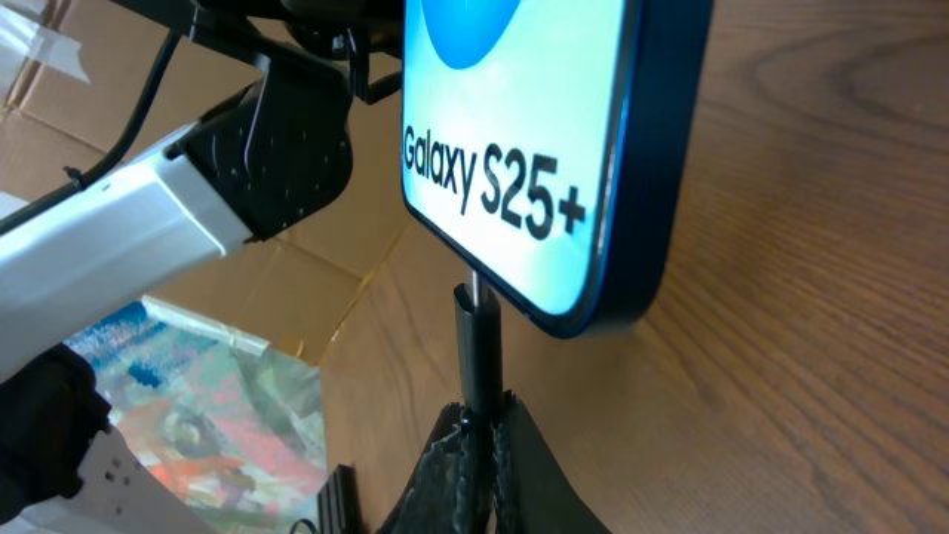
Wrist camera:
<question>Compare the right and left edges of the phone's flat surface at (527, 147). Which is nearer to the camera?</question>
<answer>the right edge</answer>
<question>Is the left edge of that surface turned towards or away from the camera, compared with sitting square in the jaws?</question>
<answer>away from the camera</answer>
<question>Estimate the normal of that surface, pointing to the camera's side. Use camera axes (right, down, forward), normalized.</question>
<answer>(-0.90, 0.06, -0.43)</answer>
